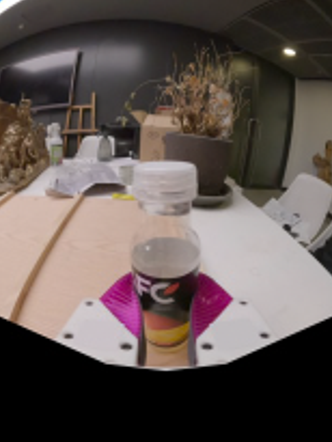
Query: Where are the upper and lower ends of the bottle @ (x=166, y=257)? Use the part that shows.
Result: (x=165, y=162) and (x=167, y=350)
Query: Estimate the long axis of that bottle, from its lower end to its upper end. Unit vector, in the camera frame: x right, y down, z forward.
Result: (-0.01, -0.95, -0.30)
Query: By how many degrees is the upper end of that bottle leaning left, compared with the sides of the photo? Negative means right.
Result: 1
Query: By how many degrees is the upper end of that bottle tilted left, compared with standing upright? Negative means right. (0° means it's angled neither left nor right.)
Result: 8
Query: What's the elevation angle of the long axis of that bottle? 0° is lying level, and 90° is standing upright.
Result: 77 degrees
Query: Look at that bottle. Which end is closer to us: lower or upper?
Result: upper
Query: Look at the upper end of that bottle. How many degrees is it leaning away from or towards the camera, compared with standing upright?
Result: 10 degrees away
